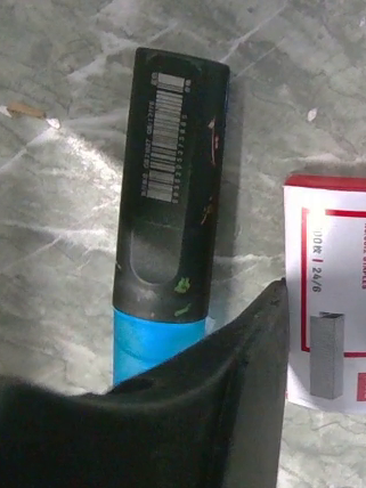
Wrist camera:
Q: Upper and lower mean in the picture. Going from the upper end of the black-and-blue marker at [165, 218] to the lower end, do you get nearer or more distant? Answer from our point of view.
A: more distant
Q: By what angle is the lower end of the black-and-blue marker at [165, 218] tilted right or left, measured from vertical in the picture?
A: 4° left
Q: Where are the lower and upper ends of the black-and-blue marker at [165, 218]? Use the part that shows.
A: [155, 383] and [177, 53]
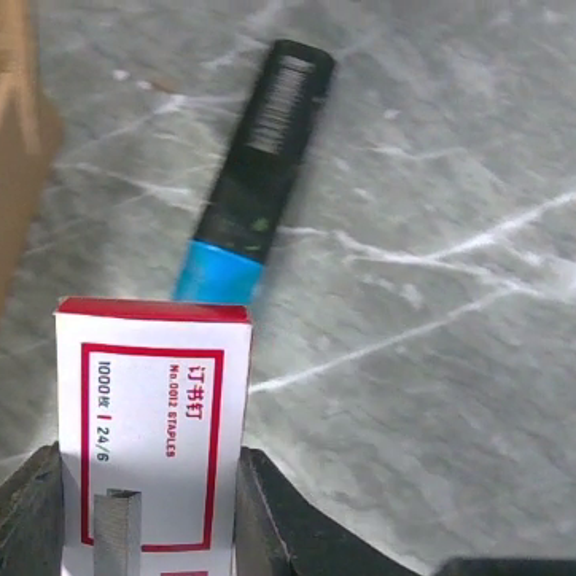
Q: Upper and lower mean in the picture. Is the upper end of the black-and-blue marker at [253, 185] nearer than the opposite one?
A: no
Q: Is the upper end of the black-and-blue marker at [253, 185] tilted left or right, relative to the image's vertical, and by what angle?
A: 21° right
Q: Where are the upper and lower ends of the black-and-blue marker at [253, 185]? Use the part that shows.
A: [307, 45] and [205, 311]
